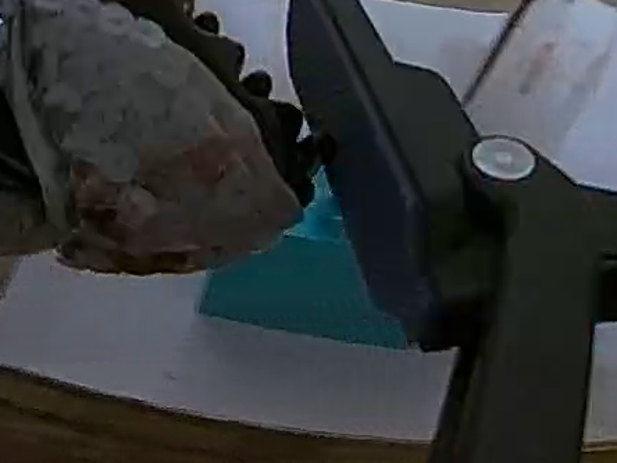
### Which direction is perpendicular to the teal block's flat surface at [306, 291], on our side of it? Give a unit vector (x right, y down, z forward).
(-0.12, 0.77, -0.63)

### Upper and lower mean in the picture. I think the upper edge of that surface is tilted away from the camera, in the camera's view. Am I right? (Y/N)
N

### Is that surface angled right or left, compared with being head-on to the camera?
Left.

